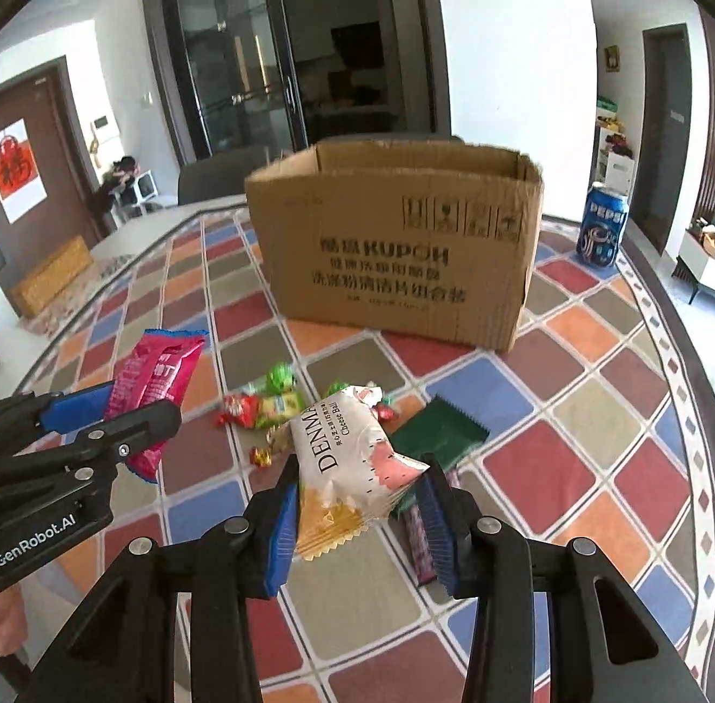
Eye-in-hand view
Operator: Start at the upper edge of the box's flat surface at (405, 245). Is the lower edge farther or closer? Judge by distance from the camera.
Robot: Farther
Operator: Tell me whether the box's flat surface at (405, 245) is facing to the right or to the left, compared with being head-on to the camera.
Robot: To the left
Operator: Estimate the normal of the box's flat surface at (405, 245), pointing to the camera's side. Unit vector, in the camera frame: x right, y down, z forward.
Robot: [-0.35, 0.70, -0.62]
